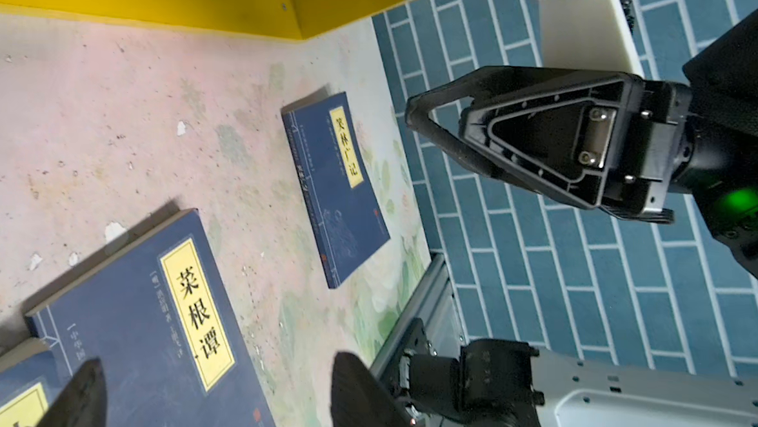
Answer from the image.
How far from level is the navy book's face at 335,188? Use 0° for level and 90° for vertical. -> 5 degrees
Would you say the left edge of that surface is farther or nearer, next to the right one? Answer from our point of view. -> Nearer
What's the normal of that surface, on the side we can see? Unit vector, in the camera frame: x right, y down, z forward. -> (0.89, -0.09, -0.44)
